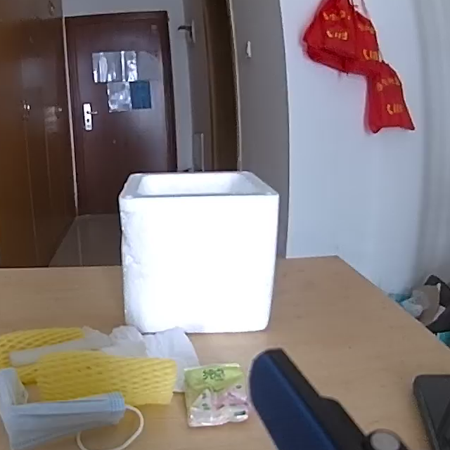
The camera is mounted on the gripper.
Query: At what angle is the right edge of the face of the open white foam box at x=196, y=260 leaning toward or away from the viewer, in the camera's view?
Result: Away by 4 degrees
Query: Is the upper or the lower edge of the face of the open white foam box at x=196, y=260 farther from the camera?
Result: Lower
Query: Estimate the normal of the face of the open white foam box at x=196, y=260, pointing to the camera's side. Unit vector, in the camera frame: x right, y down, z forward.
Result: [0.13, 0.27, -0.96]
